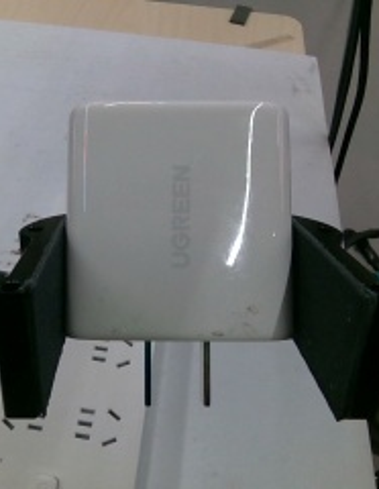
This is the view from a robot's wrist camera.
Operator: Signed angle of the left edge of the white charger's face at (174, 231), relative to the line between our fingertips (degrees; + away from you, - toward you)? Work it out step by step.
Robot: Normal (right, down, forward): x=0.09, y=0.02, z=-1.00
Line between the fingertips: x=0.99, y=0.00, z=0.12
Result: 1
